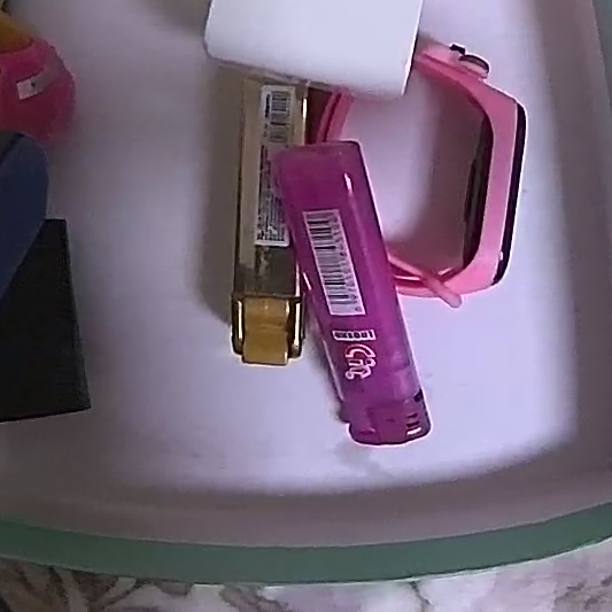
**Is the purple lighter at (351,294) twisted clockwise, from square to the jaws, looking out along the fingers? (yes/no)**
no

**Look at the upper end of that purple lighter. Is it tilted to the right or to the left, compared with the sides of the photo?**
to the left

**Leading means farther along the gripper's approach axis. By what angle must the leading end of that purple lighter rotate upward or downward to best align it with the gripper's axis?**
turn it downward by 71°

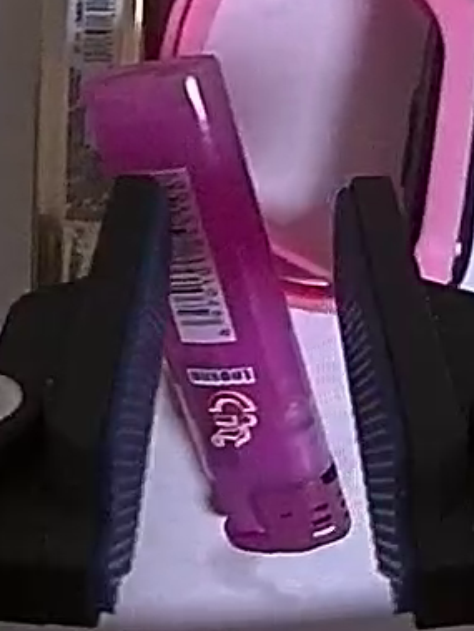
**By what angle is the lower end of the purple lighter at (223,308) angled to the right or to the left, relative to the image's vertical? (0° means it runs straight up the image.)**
to the right by 14°

